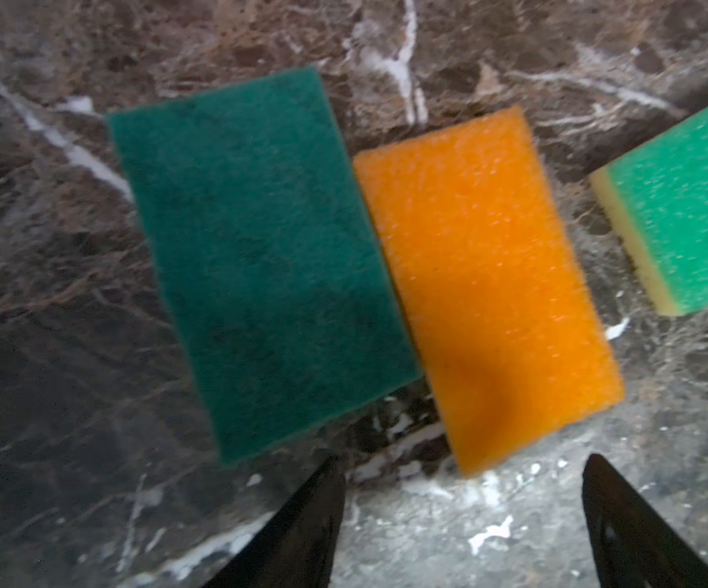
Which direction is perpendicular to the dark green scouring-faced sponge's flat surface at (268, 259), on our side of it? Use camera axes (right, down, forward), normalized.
x=-0.15, y=-0.08, z=-0.99
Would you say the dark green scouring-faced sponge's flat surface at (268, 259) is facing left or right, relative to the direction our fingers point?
right
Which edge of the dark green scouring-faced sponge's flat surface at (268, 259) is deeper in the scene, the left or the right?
left
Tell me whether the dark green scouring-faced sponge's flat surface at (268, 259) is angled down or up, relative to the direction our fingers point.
up
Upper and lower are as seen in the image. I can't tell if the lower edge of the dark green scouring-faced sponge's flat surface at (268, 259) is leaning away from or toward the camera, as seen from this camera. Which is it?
toward
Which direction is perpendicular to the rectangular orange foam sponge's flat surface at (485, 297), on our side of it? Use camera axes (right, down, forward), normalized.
x=-0.17, y=-0.06, z=-0.98
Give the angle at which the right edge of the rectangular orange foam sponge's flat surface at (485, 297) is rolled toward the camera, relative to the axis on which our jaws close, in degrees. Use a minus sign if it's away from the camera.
-7
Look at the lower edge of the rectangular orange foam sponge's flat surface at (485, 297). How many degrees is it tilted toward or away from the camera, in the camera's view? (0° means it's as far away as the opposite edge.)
toward by 3°
